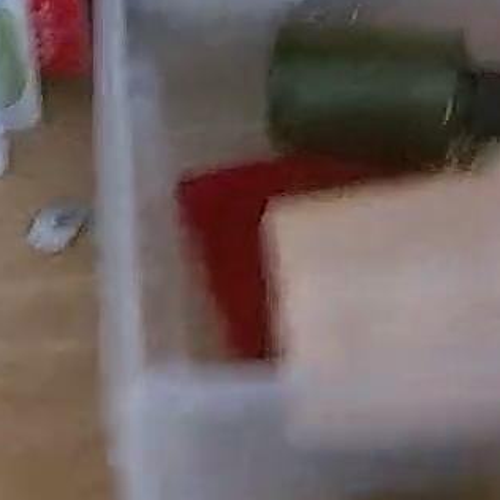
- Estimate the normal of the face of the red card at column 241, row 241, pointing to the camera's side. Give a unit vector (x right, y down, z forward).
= (-0.03, -0.67, -0.74)
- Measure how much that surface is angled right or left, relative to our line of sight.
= Left by 3 degrees
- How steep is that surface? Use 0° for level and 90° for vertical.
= 5 degrees
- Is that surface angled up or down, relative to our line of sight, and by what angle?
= Up by 42 degrees
